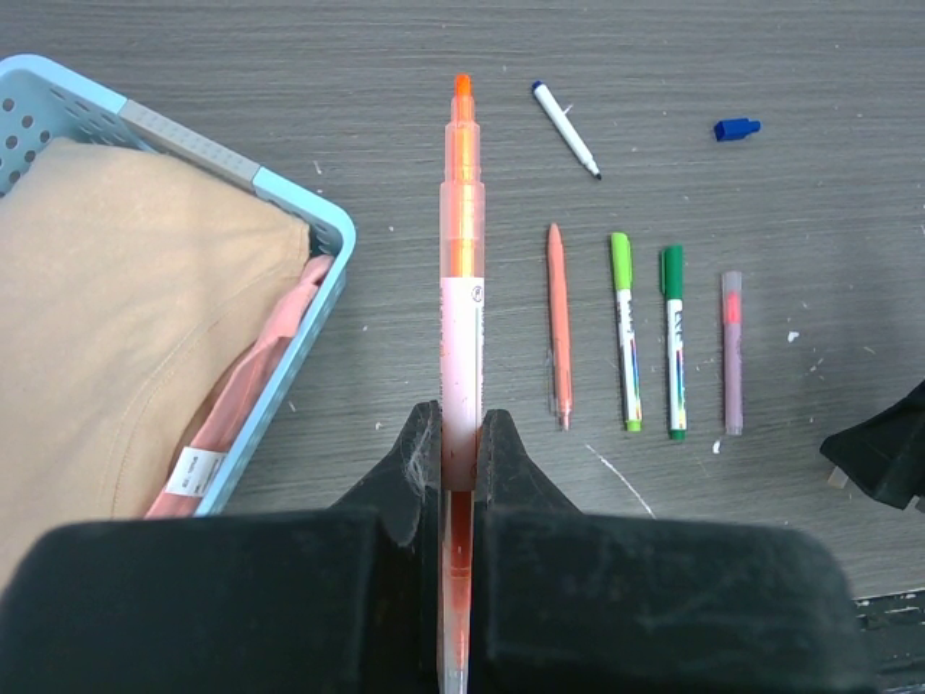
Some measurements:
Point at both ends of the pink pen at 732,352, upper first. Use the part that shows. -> 731,271 and 733,434
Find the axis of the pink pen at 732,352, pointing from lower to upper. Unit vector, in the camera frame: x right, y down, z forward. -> [0.07, -0.98, 0.19]
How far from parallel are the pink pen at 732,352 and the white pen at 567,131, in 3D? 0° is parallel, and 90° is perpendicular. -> 38°
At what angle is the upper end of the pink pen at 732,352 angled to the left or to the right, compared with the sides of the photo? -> 1° left
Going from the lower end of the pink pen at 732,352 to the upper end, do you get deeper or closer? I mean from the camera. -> deeper
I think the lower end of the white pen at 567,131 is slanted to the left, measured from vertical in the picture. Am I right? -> no
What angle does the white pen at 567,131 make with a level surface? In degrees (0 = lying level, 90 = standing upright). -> 2°
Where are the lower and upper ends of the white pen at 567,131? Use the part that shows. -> 600,179 and 534,82
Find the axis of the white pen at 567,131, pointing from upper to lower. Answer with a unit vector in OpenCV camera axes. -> [0.55, 0.84, -0.04]
